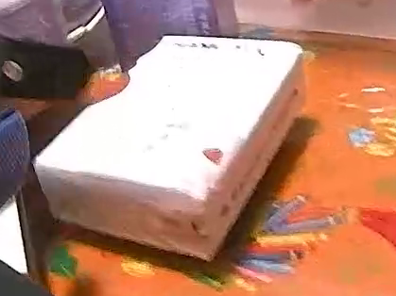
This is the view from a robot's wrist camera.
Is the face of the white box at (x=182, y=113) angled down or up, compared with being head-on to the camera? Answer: Up.
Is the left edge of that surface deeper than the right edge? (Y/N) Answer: Y
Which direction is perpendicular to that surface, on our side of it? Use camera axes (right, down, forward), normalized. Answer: [-0.16, -0.78, -0.61]
